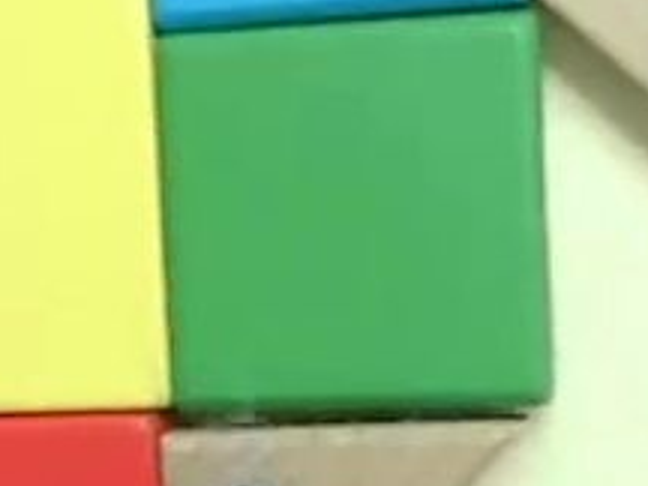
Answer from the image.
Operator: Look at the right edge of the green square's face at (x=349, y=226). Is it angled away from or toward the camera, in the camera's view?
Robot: toward the camera
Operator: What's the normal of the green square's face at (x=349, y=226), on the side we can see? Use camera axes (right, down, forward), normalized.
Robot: [-0.20, 0.01, -0.98]
